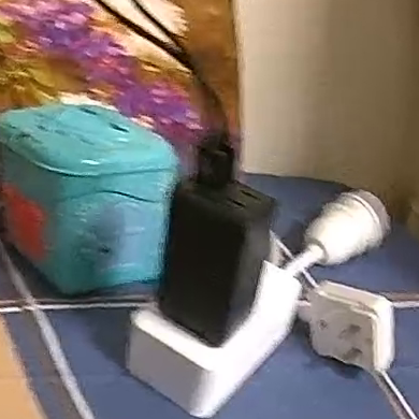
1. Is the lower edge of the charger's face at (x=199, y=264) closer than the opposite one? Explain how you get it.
Normal (right, down, forward): (-0.39, 0.34, -0.86)
Result: No
